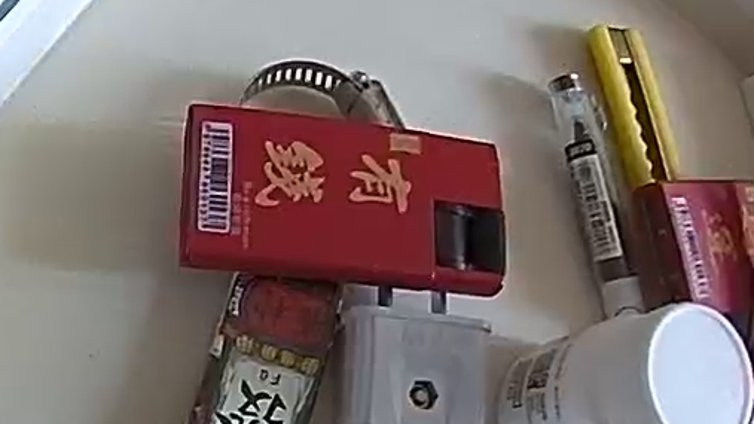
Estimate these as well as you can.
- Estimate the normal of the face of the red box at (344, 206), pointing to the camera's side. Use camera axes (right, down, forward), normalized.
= x=0.29, y=-0.33, z=-0.90
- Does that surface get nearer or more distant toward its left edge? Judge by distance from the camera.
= Nearer
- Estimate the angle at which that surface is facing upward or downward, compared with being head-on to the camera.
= 20 degrees up
